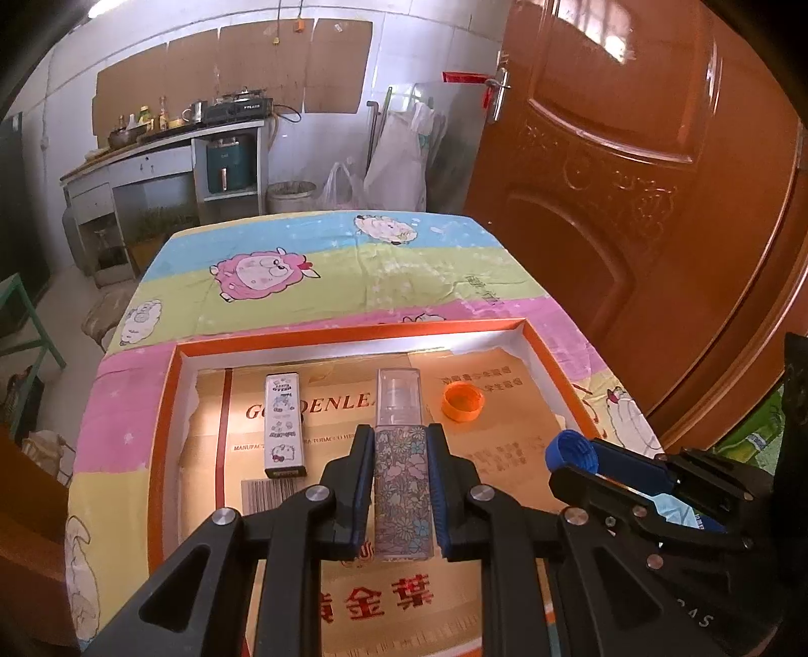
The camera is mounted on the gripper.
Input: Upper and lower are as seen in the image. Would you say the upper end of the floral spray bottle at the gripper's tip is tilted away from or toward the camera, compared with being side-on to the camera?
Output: Away.
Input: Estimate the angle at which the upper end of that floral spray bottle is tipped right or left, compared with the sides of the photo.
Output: 2 degrees left.
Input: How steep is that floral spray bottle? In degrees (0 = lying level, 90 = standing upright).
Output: 7 degrees.
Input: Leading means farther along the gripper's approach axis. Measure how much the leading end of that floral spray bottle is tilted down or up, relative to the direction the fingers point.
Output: 37 degrees up.
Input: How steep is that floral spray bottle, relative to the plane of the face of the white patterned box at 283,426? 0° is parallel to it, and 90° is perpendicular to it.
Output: 10 degrees.
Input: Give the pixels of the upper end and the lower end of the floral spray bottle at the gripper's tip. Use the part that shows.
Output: 398,369 and 406,561
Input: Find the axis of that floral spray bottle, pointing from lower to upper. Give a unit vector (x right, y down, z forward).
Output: [-0.04, -0.74, 0.67]
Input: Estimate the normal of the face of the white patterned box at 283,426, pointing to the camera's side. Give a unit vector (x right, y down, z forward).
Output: [0.14, -0.78, -0.61]
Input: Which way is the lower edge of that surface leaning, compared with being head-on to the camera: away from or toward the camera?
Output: Toward.
